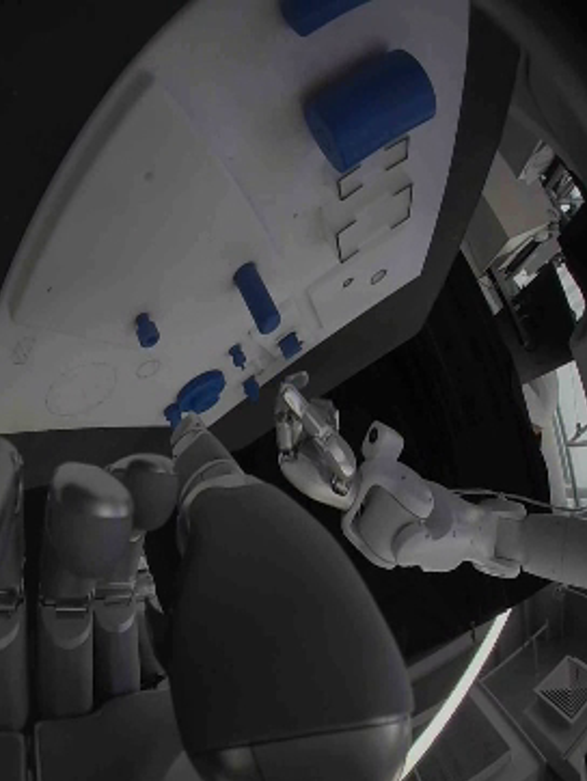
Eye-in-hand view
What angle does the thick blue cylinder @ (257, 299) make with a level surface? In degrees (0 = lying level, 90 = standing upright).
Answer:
88°.
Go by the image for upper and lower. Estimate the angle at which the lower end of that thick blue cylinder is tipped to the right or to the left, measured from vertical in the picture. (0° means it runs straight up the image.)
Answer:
Right by 26°.
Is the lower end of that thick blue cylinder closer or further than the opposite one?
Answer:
Closer.
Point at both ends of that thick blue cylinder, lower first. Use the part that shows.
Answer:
(272, 331) and (241, 268)
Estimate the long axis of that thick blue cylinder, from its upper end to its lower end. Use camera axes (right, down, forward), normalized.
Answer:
[0.43, 0.89, -0.15]
